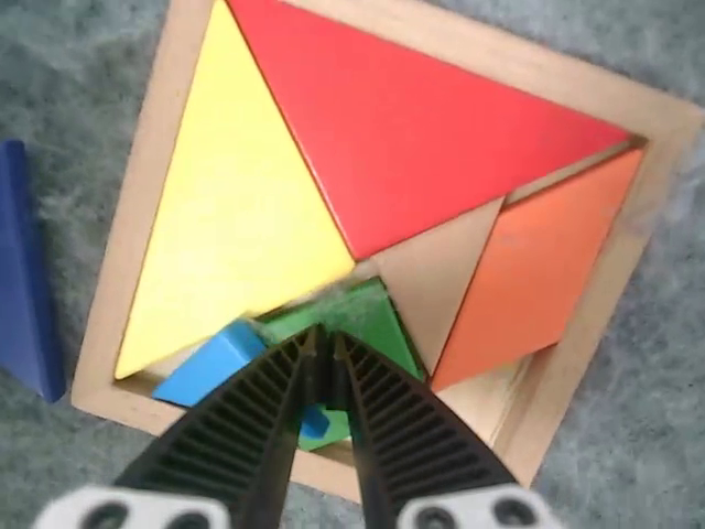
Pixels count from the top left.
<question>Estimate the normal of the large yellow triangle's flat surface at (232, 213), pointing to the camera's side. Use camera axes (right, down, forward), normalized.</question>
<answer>[-0.06, 0.20, -0.98]</answer>
